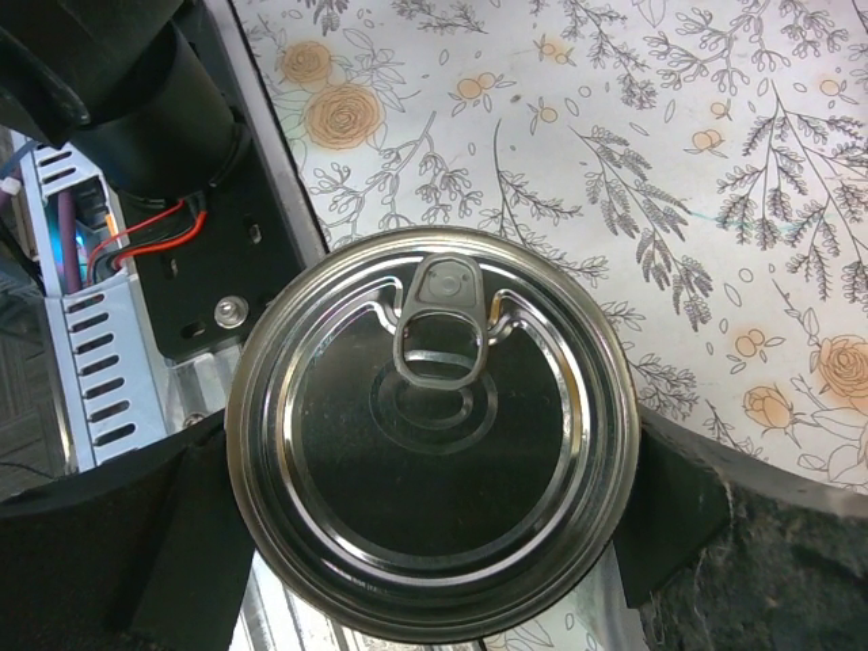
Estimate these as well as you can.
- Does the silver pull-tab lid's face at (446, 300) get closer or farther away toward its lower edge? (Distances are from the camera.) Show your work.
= Normal (right, down, forward): x=-0.06, y=-0.26, z=-0.96
Result: closer
